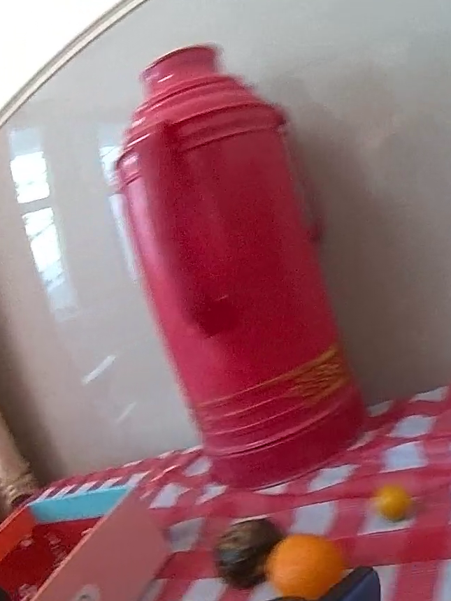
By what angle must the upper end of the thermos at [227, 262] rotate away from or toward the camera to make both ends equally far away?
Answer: turn it away from the camera by 2 degrees
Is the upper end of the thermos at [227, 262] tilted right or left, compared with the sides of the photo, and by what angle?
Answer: left by 14 degrees
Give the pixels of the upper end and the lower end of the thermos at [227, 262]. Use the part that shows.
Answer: [189, 46] and [294, 477]
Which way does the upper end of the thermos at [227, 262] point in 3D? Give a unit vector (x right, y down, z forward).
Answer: (-0.30, -0.95, -0.10)
